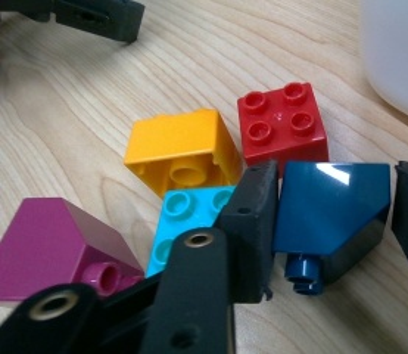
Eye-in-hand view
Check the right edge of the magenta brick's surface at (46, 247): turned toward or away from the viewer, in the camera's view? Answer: Toward.
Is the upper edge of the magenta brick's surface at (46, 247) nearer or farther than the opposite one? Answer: Farther.
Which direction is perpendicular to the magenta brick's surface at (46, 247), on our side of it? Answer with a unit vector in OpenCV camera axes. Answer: [-0.37, -0.51, -0.78]
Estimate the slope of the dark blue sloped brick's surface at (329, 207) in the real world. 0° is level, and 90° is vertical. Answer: 4 deg.
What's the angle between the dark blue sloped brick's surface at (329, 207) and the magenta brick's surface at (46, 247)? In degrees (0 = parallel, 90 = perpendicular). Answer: 4 deg.
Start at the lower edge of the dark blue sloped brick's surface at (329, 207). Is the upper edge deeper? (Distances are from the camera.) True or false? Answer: True.
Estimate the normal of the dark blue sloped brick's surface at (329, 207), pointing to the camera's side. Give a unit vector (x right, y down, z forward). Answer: [-0.31, -0.50, -0.81]
